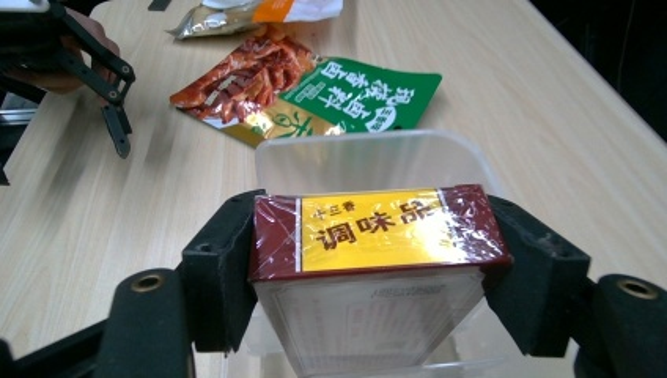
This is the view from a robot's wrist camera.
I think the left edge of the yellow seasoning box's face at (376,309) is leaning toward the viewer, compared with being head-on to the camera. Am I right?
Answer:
Yes
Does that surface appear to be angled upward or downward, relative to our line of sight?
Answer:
Down
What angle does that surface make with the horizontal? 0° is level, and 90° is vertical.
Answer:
86 deg
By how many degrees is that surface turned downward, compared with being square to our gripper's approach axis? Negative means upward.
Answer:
33
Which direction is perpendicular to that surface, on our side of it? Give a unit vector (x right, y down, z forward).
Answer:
(0.08, 0.77, -0.63)
